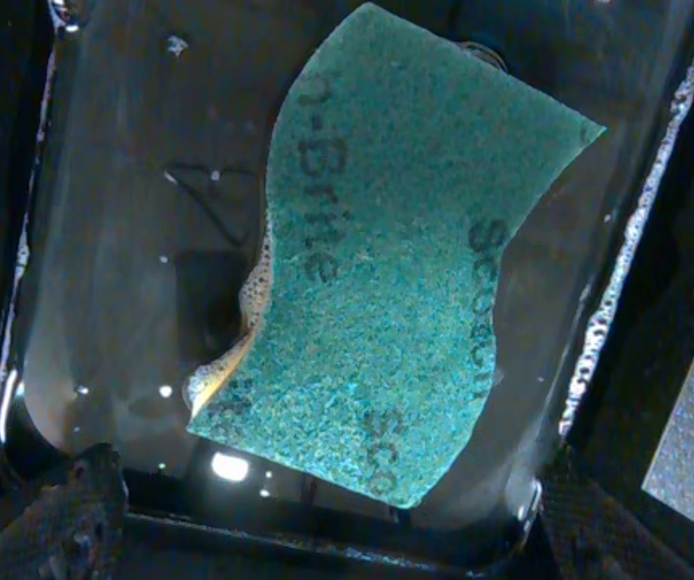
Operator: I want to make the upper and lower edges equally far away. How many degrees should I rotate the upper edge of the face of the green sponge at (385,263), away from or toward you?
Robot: Turn it 11° away from me.
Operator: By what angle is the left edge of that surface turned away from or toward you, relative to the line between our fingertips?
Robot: 6° toward.
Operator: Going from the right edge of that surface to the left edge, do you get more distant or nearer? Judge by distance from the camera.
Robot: Nearer.
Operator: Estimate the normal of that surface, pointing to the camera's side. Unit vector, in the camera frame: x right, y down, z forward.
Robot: x=0.12, y=0.23, z=-0.97
